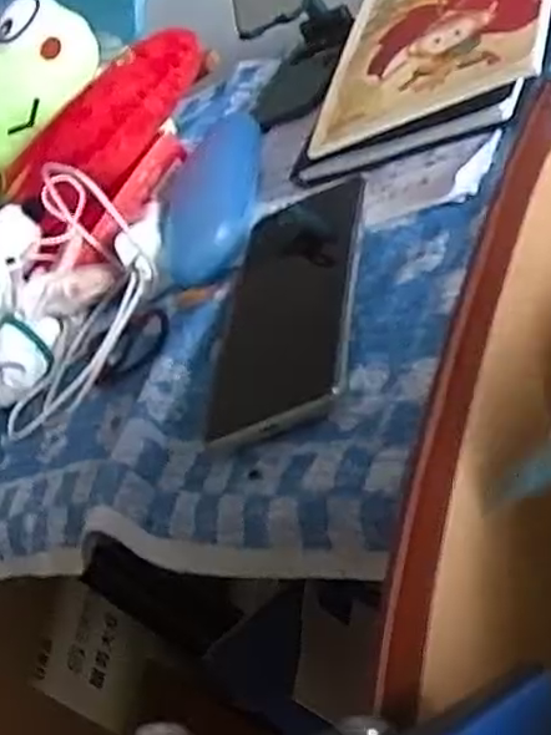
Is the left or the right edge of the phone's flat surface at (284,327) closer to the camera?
the right edge
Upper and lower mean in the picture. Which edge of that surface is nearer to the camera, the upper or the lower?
the lower edge
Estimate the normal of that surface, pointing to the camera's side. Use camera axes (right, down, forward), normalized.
(-0.56, -0.61, -0.56)
